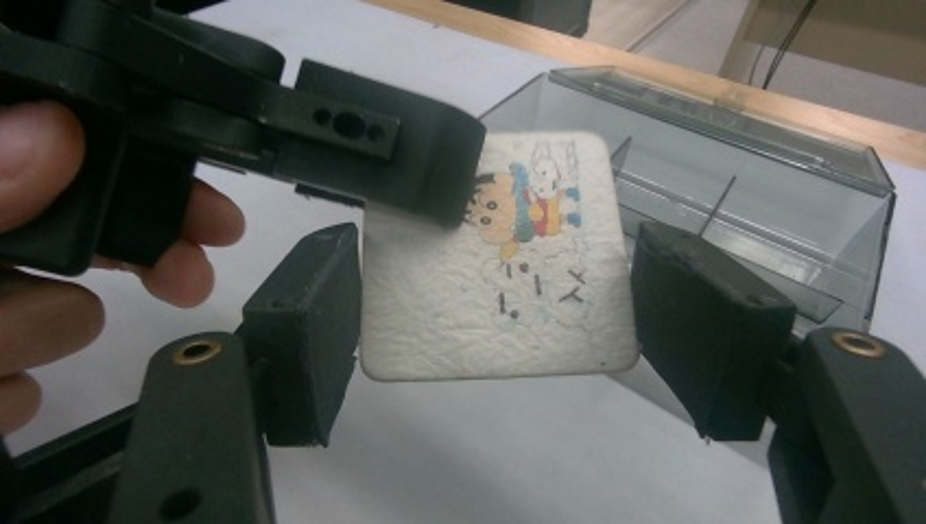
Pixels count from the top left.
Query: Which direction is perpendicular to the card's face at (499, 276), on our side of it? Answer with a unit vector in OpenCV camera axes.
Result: x=0.01, y=-0.27, z=-0.96
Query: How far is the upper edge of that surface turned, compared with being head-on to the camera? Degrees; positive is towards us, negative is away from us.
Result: -14
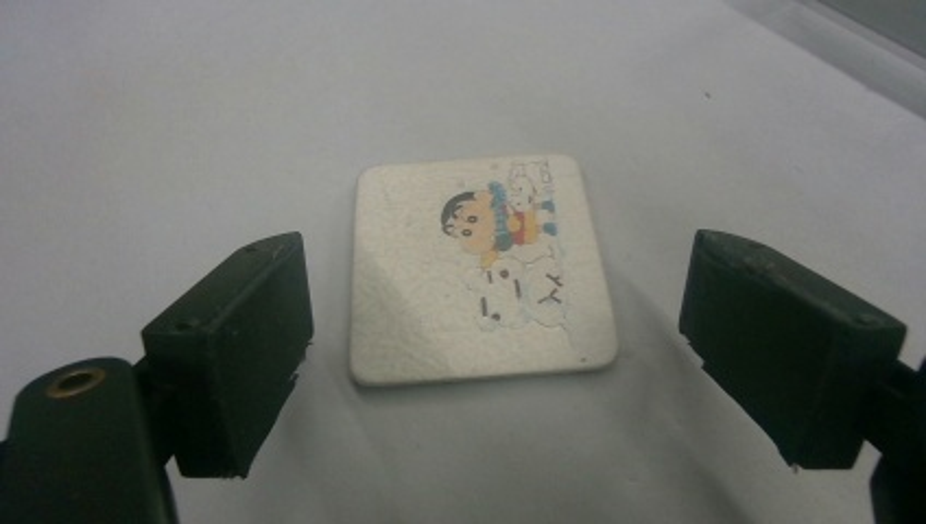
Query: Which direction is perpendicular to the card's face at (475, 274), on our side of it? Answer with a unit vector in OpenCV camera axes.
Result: x=-0.01, y=-0.45, z=-0.89
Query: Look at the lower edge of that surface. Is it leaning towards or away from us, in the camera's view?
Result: Towards
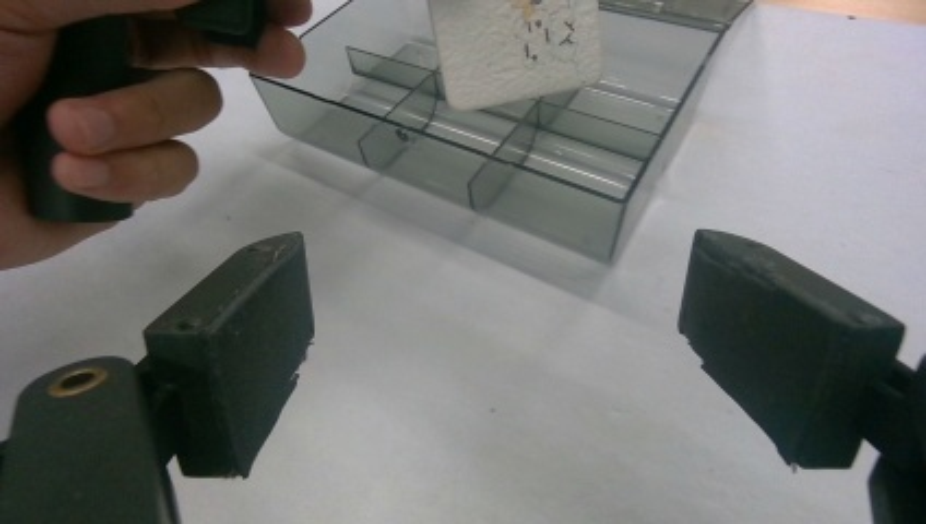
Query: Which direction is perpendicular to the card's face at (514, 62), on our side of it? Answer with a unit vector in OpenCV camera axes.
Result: x=0.02, y=0.52, z=-0.86
